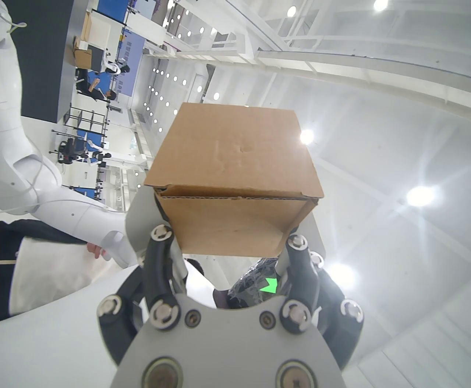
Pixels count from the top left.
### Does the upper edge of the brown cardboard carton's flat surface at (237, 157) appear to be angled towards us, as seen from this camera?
No

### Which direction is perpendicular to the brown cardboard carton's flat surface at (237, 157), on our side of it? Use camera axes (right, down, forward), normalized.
(0.08, -0.62, -0.78)

